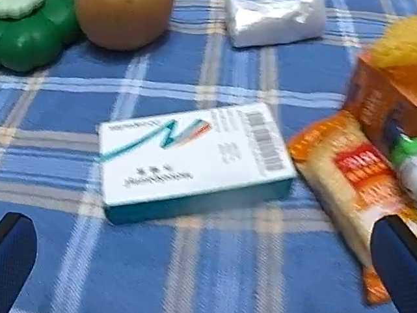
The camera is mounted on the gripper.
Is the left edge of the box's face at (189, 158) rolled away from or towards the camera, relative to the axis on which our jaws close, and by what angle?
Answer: 0°
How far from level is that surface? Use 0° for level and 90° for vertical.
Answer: 2°
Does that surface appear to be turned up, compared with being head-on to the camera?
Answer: yes
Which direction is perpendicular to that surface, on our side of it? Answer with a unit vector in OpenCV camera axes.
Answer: [0.02, -0.58, -0.81]
